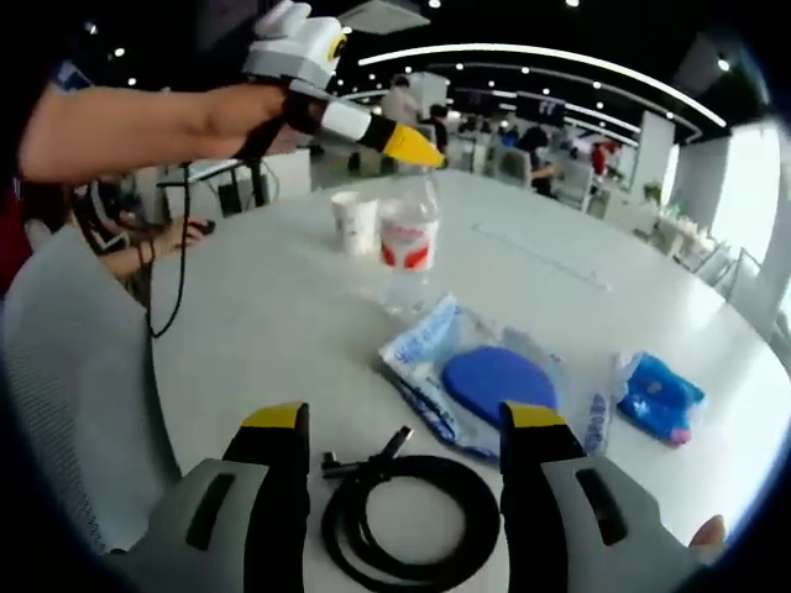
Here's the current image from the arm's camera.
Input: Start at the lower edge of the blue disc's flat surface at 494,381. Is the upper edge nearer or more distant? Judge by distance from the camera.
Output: more distant
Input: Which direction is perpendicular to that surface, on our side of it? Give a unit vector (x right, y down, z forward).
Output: x=0.00, y=-0.77, z=-0.64
